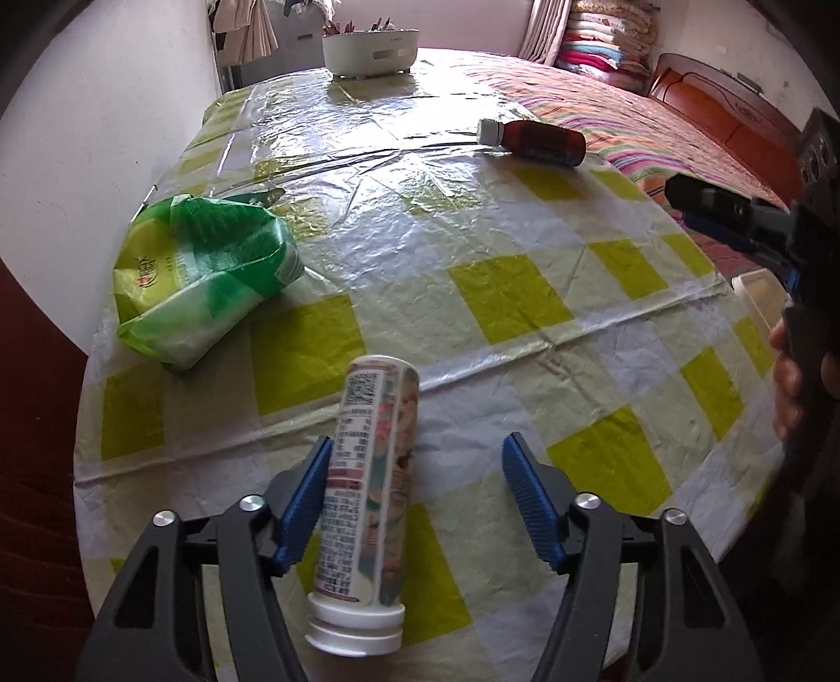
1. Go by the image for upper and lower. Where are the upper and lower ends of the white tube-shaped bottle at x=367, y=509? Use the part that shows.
x=389, y=356 and x=351, y=657
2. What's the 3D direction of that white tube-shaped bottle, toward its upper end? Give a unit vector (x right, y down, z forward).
x=0.09, y=-0.82, z=0.56
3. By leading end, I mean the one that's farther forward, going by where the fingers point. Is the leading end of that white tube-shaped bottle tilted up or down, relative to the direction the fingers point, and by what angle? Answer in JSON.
{"direction": "up", "degrees": 43}
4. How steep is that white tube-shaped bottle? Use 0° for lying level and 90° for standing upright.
1 degree
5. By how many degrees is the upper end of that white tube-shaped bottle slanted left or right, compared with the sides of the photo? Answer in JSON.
{"direction": "right", "degrees": 7}
